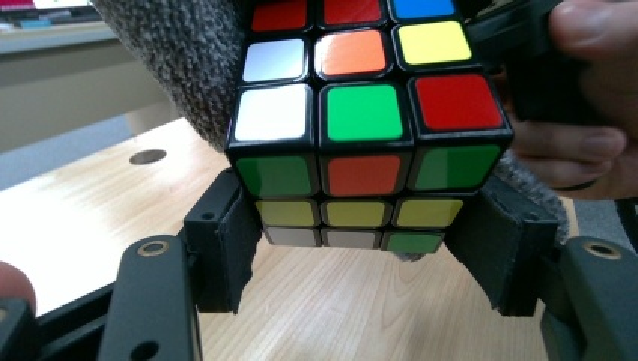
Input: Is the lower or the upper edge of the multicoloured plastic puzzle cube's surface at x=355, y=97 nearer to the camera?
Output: the lower edge
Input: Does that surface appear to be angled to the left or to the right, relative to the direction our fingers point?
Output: to the left
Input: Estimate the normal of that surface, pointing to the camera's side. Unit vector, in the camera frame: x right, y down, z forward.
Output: [-0.13, -0.42, -0.90]
